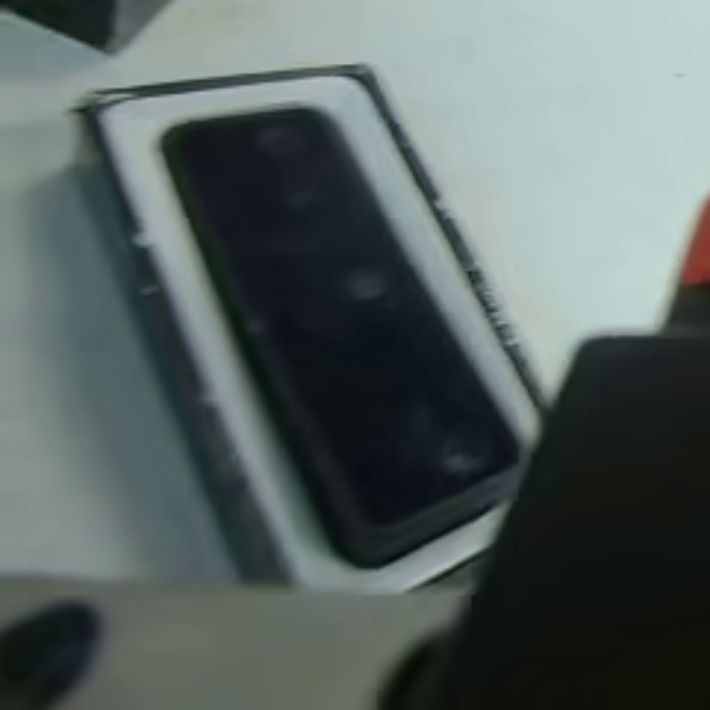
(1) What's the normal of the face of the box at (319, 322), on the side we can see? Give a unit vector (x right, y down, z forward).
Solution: [0.16, -0.43, -0.89]
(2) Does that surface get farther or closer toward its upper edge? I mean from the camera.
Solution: Farther.
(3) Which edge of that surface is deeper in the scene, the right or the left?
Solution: Right.
